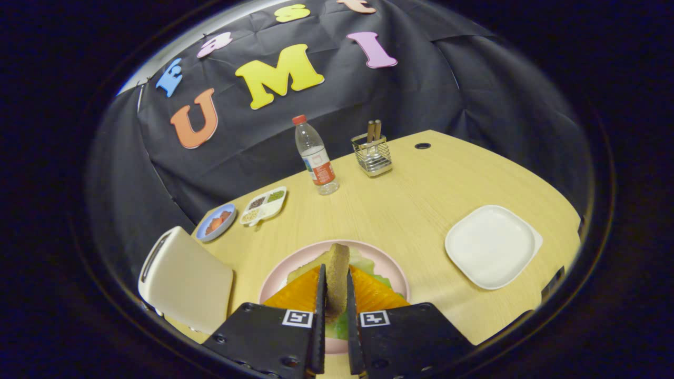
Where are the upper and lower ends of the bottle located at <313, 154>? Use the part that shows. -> <296, 116> and <331, 193>
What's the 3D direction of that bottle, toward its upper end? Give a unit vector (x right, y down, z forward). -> [-0.33, -0.85, -0.41]
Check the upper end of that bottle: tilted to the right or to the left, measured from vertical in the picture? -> to the left
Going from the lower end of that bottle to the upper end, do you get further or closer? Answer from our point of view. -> closer
